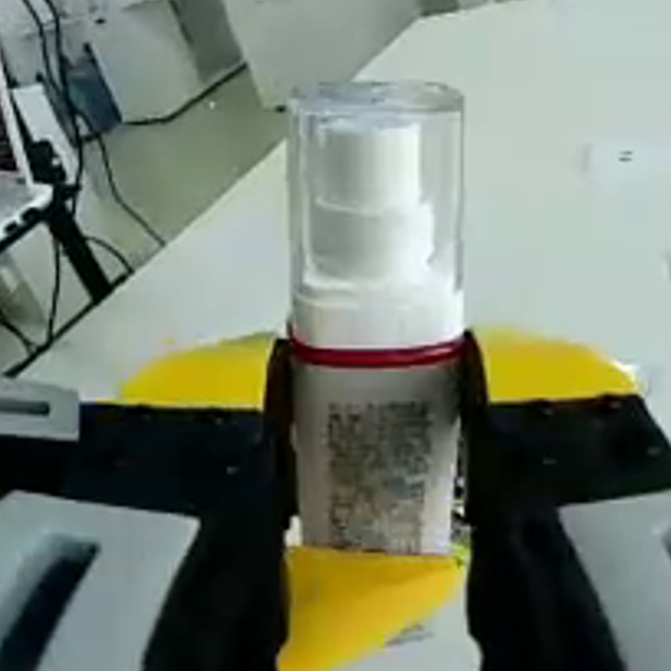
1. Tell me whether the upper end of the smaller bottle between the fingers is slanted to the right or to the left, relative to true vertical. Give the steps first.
Ends: upper [379, 83]; lower [369, 555]
Axis, lower to upper (right, down, forward): (0.01, -0.93, -0.37)
Up: (-0.35, -0.73, -0.59)
Result: right
